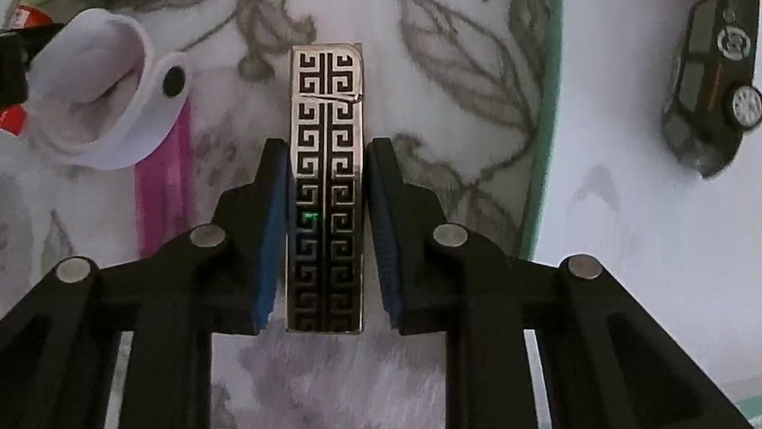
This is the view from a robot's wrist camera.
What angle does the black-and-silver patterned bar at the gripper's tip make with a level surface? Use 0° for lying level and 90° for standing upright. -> 0°
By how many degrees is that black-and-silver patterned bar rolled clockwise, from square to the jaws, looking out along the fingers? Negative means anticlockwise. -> 1
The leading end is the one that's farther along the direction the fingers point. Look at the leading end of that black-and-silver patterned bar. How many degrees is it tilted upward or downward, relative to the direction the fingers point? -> Upward by 54°
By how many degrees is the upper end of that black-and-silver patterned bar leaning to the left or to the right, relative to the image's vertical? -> To the right by 1°
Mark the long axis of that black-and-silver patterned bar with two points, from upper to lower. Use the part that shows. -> <329, 43> and <324, 334>
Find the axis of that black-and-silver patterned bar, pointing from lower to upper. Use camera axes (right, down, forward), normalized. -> [-0.01, -1.00, -0.02]
